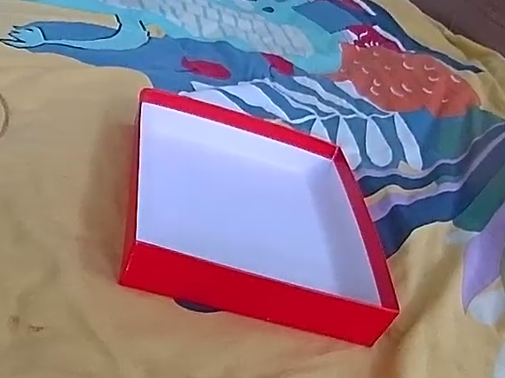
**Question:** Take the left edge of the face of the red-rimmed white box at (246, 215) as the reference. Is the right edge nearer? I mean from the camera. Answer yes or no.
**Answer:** No

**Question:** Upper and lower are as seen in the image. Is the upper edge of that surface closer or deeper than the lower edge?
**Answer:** Deeper

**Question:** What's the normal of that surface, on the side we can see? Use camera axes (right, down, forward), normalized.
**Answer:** [0.39, -0.76, -0.52]

